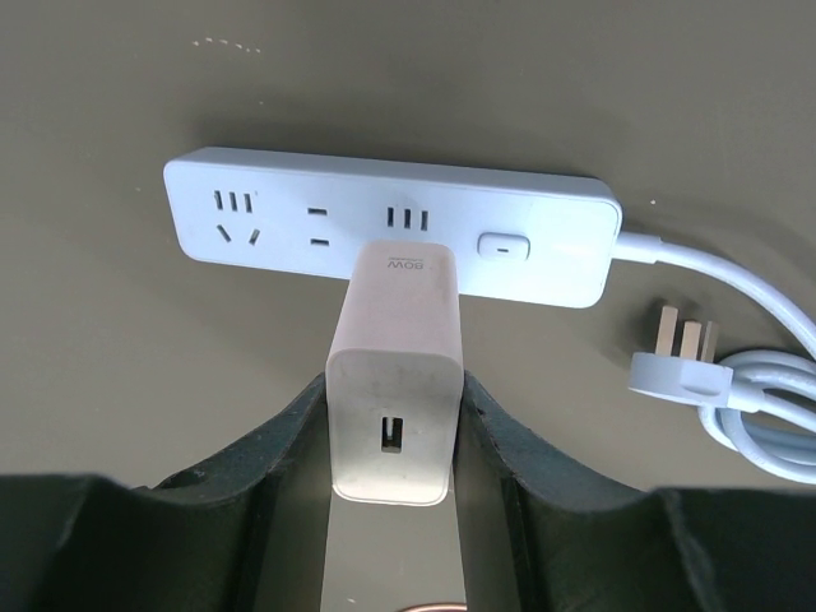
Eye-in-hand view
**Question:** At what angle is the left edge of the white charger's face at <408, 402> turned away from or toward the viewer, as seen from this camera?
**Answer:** 4° away from the viewer

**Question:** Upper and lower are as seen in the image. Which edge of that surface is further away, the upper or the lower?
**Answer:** the lower edge

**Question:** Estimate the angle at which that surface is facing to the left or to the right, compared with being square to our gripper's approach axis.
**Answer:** 4° to the left

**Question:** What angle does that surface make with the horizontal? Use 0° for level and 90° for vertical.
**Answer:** 10°

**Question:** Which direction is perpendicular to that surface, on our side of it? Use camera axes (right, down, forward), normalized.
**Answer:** [-0.05, 0.45, -0.89]

